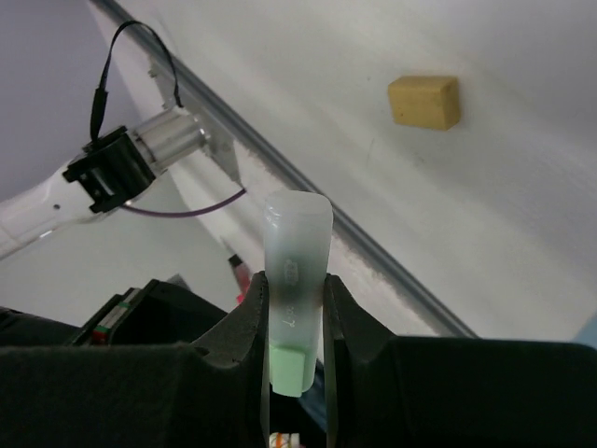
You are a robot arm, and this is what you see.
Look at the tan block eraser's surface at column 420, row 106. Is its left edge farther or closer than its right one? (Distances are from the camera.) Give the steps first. Normal (right, down, forward): (-0.74, 0.55, -0.37)
Result: Farther
